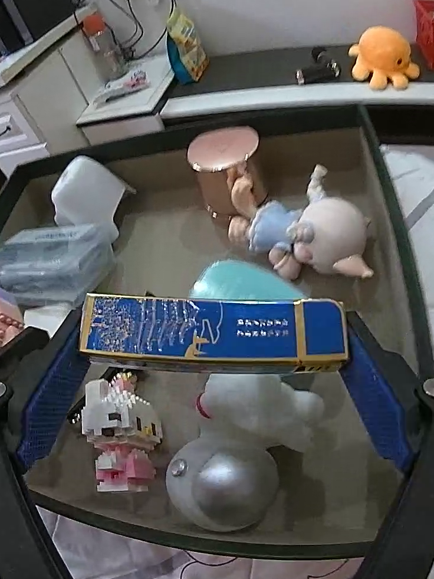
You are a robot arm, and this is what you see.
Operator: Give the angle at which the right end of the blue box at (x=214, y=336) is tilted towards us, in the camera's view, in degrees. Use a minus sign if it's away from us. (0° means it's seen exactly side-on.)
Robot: -1
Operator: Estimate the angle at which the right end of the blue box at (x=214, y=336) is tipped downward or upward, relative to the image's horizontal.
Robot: 3° downward
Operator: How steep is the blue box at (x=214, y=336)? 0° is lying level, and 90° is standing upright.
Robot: 17°
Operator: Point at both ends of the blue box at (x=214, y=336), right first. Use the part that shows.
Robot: (x=348, y=337) and (x=81, y=324)
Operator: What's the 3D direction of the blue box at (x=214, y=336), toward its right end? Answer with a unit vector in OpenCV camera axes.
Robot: (1.00, 0.05, 0.02)
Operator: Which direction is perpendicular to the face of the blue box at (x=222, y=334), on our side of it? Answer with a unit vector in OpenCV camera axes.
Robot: (0.04, -0.44, -0.90)
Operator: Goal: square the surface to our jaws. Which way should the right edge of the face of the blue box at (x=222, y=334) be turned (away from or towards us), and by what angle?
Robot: turn it 1° towards us
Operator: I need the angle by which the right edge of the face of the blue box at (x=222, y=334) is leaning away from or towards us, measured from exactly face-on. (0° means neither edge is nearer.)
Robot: 3° away from us
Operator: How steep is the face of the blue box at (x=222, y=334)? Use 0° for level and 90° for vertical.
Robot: 18°
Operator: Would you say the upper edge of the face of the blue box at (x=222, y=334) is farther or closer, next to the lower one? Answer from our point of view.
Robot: farther
